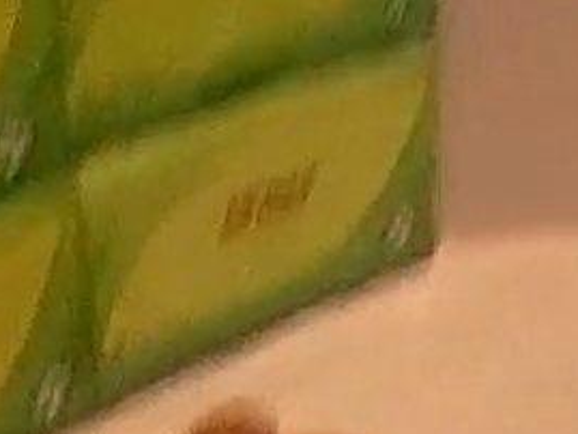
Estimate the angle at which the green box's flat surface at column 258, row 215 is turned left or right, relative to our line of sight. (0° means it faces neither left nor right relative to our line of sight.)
38 deg right

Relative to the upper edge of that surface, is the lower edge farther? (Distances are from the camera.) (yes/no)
Yes

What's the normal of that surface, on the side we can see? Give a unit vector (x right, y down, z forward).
x=0.61, y=0.27, z=-0.75

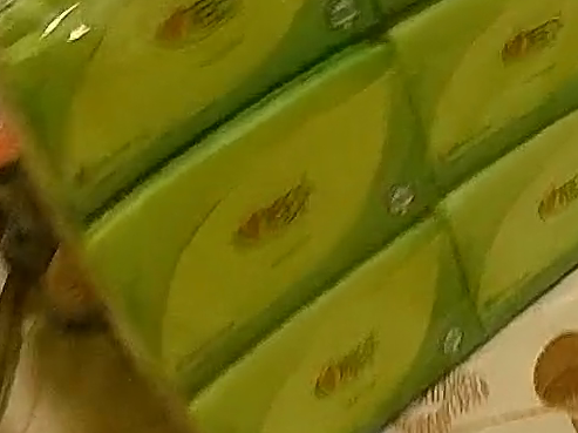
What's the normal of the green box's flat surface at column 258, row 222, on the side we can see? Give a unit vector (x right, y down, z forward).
x=0.44, y=0.27, z=-0.85

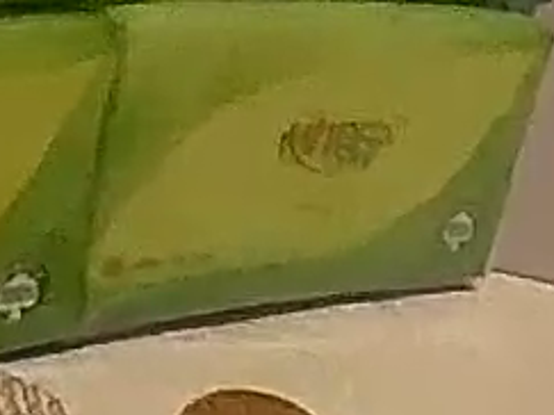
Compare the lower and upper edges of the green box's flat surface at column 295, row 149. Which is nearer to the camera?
The upper edge

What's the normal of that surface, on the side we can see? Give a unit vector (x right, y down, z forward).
x=0.67, y=0.37, z=-0.64

